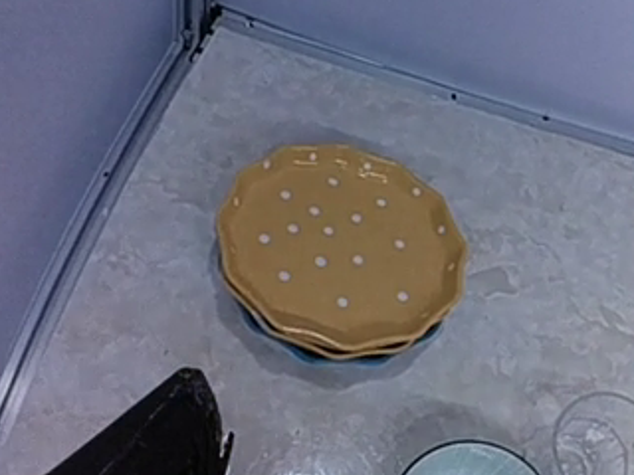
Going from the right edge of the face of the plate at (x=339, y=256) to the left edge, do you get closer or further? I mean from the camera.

closer

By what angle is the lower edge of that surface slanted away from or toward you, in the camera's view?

toward by 34 degrees

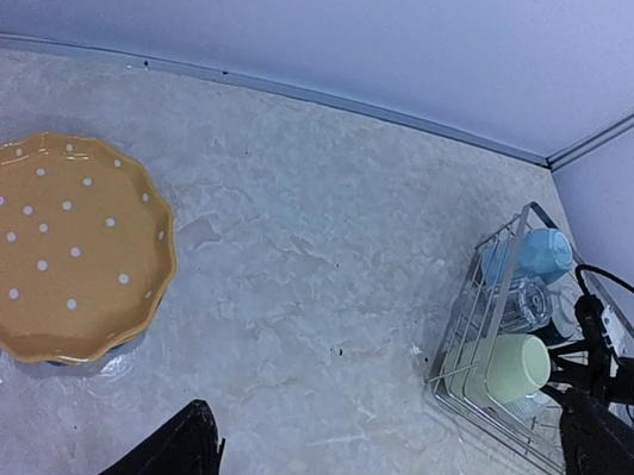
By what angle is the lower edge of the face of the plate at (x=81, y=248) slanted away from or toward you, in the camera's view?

toward by 26 degrees

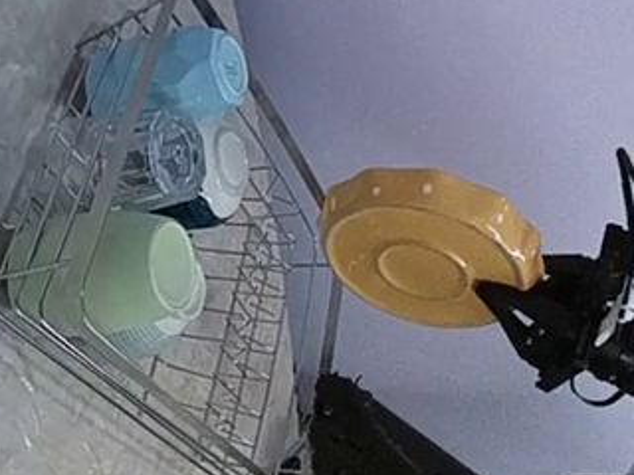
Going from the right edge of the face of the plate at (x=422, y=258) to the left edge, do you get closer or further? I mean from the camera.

further

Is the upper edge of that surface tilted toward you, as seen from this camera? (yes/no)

yes

